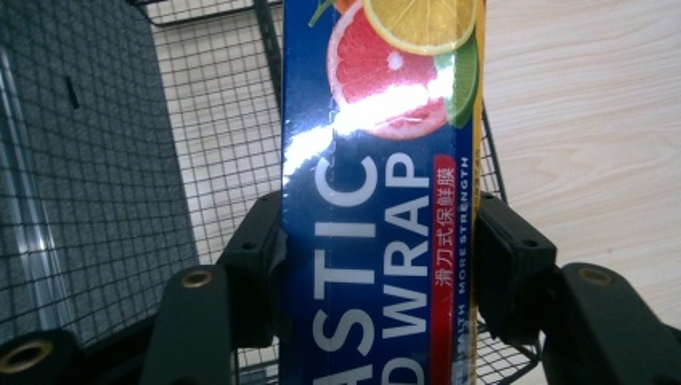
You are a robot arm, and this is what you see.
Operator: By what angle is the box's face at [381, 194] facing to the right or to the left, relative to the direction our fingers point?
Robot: left by 4°
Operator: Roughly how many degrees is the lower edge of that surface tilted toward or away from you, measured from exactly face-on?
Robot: 0°
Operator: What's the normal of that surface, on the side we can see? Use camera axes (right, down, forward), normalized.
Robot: (-0.06, 0.00, -1.00)
